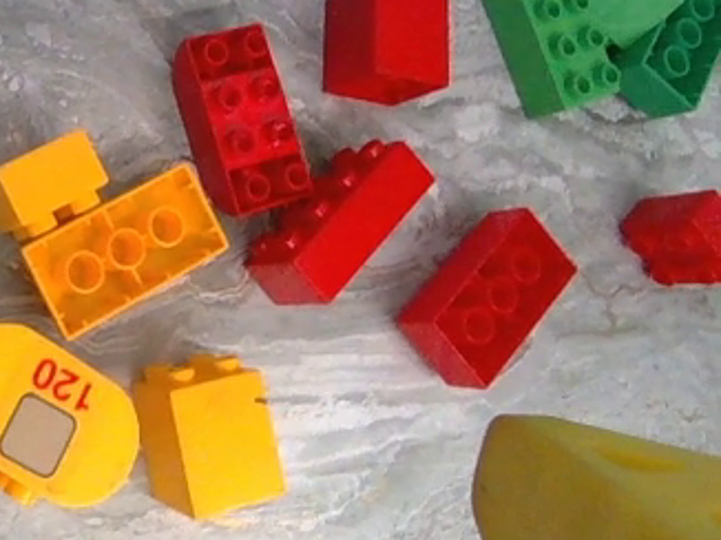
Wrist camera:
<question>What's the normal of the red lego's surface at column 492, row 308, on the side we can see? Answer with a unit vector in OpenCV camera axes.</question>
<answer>(0.52, -0.14, -0.84)</answer>
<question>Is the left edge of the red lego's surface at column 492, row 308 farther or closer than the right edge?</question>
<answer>Closer.</answer>
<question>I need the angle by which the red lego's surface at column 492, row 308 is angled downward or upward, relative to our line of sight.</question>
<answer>8° upward.</answer>
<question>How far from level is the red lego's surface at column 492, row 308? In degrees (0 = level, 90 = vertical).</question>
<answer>7°.</answer>
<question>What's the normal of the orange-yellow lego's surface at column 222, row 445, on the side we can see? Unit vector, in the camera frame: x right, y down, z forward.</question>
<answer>(0.58, -0.04, -0.82)</answer>
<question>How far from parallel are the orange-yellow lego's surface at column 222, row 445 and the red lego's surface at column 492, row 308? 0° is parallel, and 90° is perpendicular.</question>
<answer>7°.</answer>
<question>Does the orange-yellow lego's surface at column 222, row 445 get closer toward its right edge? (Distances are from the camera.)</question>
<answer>No.</answer>
